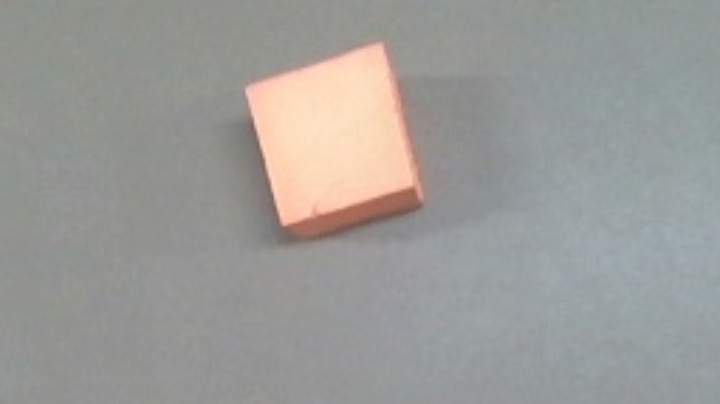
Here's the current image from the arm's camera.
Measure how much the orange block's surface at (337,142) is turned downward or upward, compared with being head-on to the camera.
9° upward
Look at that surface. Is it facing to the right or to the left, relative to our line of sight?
To the left
